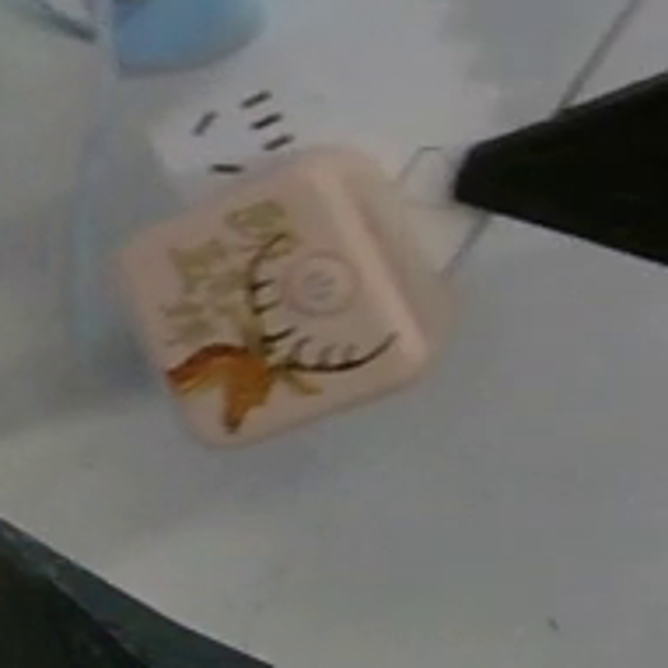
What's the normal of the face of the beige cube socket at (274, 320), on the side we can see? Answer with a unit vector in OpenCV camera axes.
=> x=-0.13, y=0.11, z=-0.98
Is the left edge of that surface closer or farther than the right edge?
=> farther
